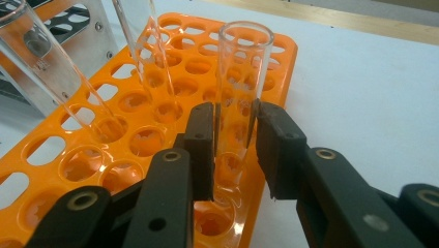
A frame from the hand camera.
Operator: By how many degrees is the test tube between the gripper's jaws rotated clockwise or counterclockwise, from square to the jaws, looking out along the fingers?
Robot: 5° clockwise
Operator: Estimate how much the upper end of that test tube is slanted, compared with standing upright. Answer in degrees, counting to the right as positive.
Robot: 1
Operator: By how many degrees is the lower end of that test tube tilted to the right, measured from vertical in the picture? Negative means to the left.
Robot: -8
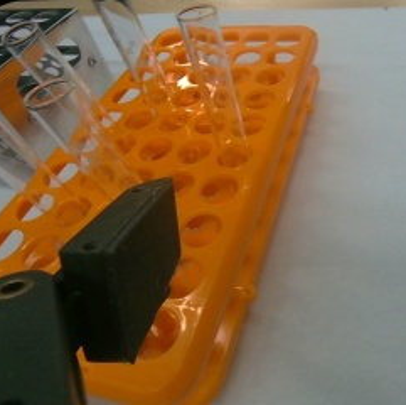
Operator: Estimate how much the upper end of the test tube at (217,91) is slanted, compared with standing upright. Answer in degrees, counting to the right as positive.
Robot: 2
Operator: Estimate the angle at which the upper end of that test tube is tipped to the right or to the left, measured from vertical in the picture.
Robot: 15° to the left
